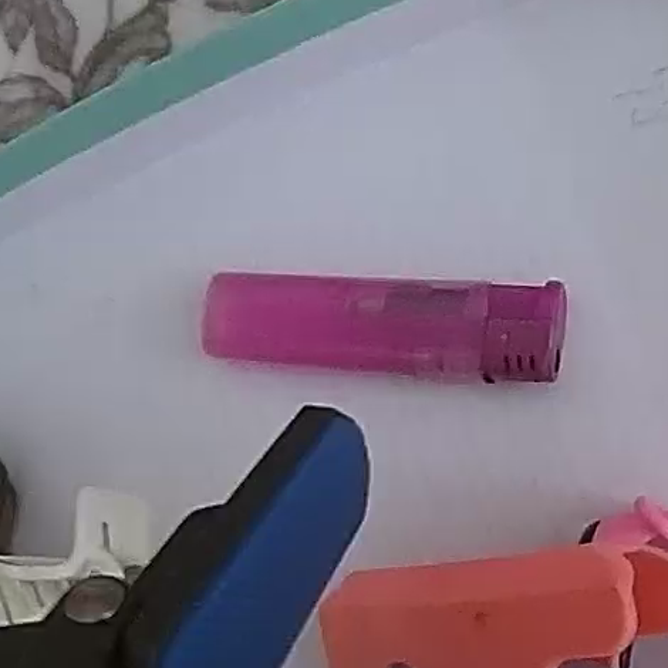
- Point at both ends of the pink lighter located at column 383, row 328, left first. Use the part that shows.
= column 201, row 313 and column 567, row 337
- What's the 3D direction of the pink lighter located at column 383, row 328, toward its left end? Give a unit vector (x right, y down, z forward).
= x=-0.90, y=-0.05, z=0.43
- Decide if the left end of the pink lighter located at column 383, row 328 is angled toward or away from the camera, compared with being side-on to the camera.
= Away from the camera.
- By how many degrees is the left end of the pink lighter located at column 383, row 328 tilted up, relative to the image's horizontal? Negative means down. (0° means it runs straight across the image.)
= 4
